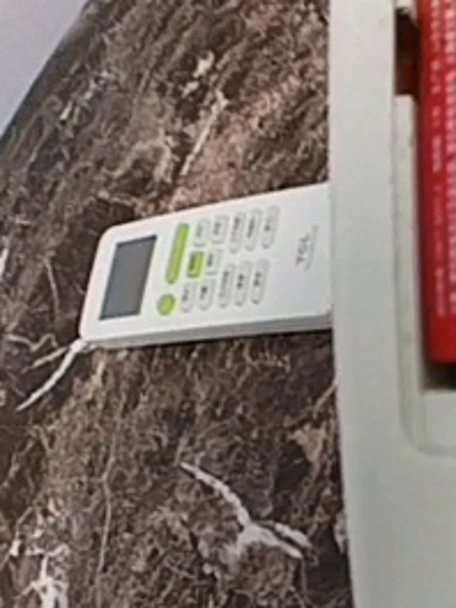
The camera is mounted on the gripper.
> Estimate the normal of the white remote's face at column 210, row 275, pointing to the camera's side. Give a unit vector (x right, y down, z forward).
x=-0.61, y=-0.35, z=-0.71
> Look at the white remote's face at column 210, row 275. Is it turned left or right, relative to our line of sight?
Left.
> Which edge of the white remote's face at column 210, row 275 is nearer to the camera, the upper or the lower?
Lower.
